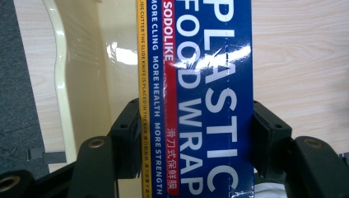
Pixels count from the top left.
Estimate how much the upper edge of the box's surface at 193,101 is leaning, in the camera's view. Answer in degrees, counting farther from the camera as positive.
-1

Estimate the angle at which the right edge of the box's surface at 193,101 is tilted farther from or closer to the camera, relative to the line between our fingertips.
farther from the camera by 4 degrees

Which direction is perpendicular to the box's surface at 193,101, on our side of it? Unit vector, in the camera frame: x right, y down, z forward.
[0.06, 0.01, -1.00]

